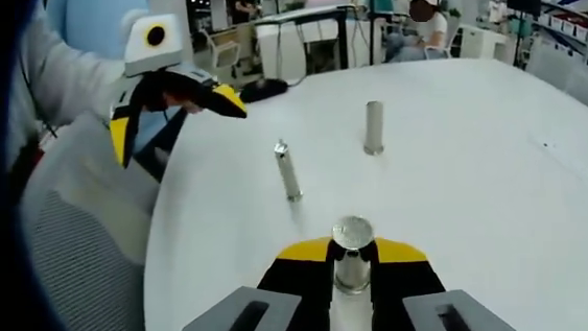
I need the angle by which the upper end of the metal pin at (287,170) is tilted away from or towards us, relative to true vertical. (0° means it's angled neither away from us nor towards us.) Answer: towards by 1 degree
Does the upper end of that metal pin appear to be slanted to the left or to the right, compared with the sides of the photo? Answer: left
